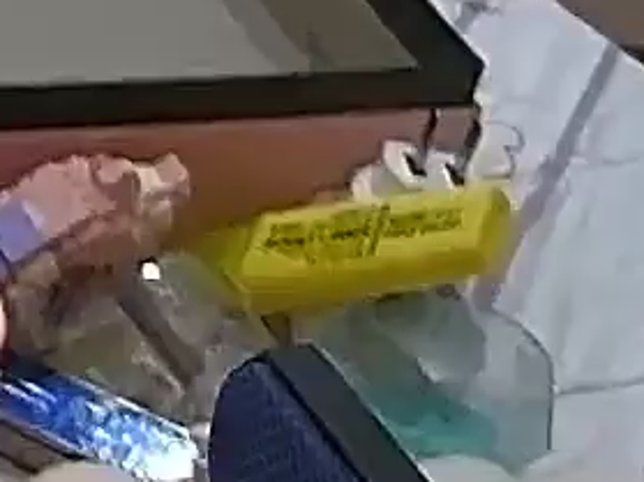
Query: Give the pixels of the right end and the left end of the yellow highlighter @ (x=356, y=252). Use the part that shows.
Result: (x=517, y=225) and (x=193, y=275)
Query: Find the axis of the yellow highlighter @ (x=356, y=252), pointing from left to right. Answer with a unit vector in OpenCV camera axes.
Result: x=0.79, y=-0.10, z=-0.61
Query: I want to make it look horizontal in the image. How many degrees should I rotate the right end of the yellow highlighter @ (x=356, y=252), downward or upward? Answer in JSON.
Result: {"turn": "down", "degrees": 9}
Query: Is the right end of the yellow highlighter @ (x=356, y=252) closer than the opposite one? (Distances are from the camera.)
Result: Yes.
